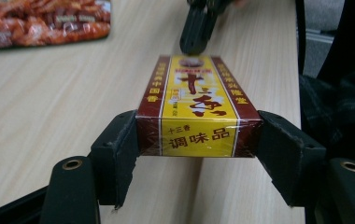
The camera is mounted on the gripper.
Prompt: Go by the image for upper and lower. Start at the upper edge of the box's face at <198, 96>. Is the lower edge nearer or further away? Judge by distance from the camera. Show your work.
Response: Normal (right, down, forward): [0.01, -0.83, -0.55]
Result: nearer

